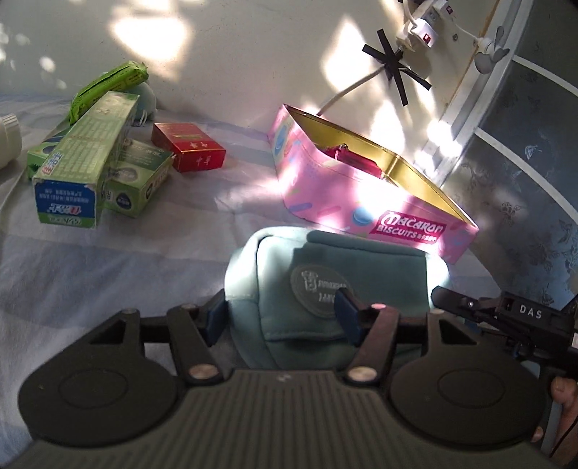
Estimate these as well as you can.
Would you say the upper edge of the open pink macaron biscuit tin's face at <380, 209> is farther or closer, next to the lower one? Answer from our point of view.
closer
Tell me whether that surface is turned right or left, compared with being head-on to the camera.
right
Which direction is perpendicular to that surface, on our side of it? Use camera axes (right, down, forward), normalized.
(0.12, 0.62, -0.78)
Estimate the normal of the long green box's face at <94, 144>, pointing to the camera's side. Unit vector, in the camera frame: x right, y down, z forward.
(0.42, -0.74, -0.52)
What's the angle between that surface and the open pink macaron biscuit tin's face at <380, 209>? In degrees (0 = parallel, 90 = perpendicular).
90 deg
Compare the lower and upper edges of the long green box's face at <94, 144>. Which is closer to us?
the lower edge
